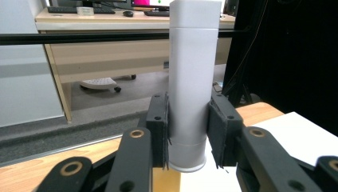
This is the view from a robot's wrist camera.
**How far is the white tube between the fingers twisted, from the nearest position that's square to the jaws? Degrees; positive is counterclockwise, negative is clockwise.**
-3

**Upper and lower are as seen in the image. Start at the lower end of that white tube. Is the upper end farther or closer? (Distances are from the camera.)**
Closer.

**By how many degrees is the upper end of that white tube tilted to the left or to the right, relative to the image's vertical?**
Right by 5°.

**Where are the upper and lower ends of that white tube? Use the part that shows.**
[198, 0] and [183, 171]

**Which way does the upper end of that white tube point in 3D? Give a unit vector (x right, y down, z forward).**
(0.04, -0.95, -0.30)

